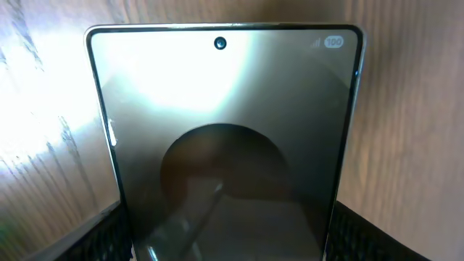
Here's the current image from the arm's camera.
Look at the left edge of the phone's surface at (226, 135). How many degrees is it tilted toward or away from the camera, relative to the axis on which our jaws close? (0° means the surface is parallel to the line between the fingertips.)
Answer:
0 degrees
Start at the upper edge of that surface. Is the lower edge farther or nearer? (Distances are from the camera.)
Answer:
Farther
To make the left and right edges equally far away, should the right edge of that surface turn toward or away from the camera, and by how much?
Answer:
Turn it 2 degrees away from the camera
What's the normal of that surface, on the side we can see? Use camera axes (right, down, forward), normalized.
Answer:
x=-0.01, y=0.34, z=-0.94
